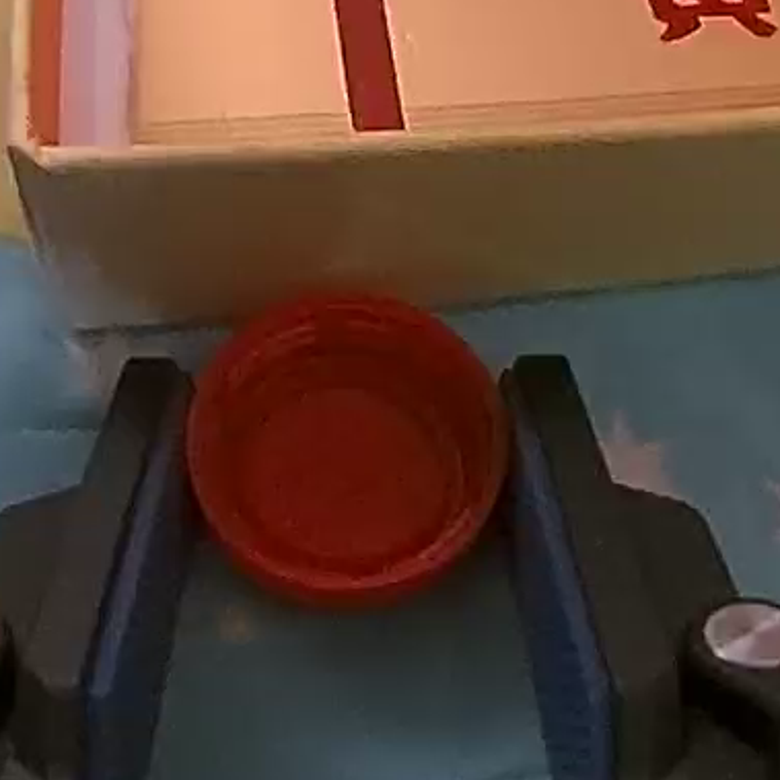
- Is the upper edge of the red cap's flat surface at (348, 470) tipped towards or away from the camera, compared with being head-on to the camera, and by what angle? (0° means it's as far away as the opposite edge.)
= 6° away
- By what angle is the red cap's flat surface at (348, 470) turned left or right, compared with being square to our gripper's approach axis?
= 6° right
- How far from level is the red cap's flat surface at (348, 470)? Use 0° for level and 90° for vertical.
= 14°
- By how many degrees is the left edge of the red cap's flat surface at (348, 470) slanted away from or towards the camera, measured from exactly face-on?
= 5° towards
